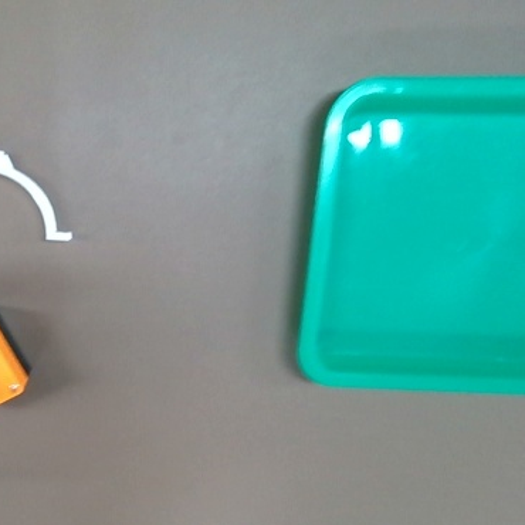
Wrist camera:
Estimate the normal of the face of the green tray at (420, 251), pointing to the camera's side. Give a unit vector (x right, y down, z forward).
(0.24, 0.11, -0.97)
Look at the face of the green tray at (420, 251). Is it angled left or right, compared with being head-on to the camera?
right
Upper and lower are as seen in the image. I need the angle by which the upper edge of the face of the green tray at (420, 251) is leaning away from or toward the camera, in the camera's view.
toward by 7 degrees
